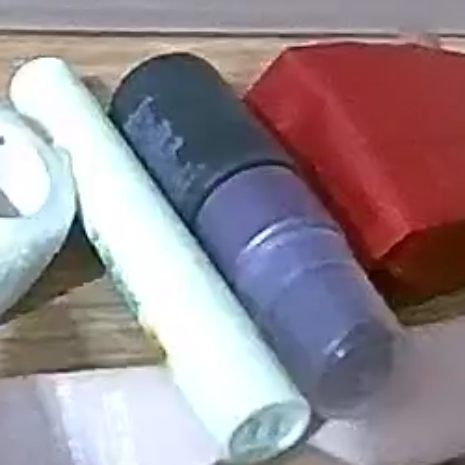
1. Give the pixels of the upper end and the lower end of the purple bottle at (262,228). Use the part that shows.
(144,61) and (380,394)
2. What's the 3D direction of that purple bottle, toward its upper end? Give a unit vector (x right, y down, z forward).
[-0.43, -0.64, 0.64]
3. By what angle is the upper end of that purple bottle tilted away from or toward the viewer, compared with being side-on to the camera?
away by 41 degrees
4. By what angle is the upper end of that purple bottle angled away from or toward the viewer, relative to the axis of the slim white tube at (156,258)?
toward by 2 degrees
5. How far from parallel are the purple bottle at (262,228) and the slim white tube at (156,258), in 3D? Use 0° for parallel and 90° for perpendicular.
3 degrees
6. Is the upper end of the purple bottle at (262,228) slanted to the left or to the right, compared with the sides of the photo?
left
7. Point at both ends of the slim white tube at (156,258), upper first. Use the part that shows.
(35,57) and (279,457)
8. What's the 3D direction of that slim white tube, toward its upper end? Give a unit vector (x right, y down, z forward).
[-0.43, -0.60, 0.67]
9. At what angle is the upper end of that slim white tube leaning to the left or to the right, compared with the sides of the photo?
left by 31 degrees
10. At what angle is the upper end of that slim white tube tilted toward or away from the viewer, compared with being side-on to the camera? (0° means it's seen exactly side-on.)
away by 46 degrees
